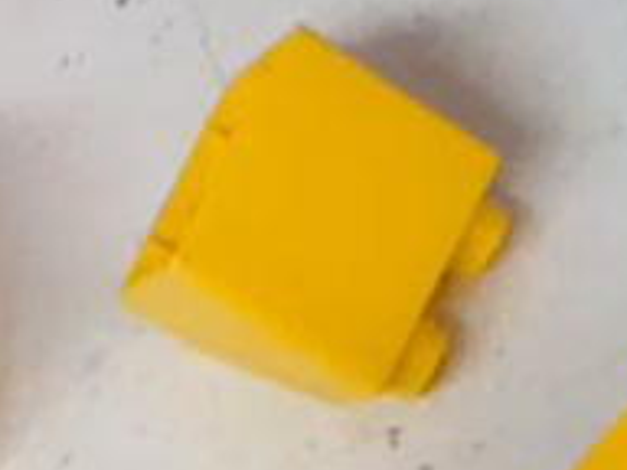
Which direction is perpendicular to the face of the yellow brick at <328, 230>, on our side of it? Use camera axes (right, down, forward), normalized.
x=0.26, y=-0.14, z=-0.96
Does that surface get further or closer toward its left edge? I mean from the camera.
closer
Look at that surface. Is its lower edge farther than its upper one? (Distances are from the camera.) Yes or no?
no
